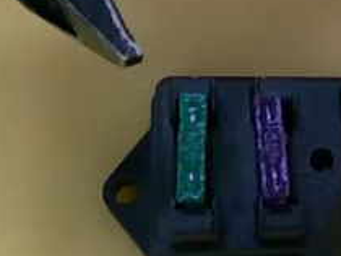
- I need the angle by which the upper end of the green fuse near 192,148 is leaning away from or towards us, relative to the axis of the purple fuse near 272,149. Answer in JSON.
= {"direction": "away", "degrees": 2}
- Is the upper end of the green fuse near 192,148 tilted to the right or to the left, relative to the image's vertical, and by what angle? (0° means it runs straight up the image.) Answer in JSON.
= {"direction": "right", "degrees": 2}
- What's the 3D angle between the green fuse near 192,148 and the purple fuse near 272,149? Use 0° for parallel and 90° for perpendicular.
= 5°
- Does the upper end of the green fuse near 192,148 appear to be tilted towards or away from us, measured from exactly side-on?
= away
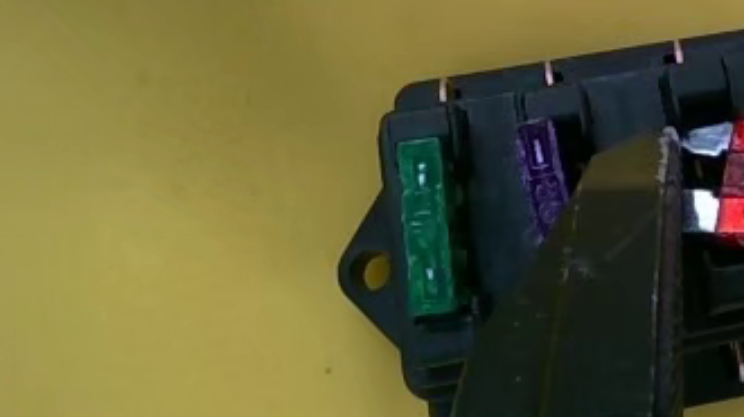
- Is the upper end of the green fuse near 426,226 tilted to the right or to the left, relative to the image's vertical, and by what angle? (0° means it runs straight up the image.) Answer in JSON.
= {"direction": "left", "degrees": 5}
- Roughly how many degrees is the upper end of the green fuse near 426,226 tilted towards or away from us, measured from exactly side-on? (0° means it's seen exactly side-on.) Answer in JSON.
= {"direction": "away", "degrees": 6}
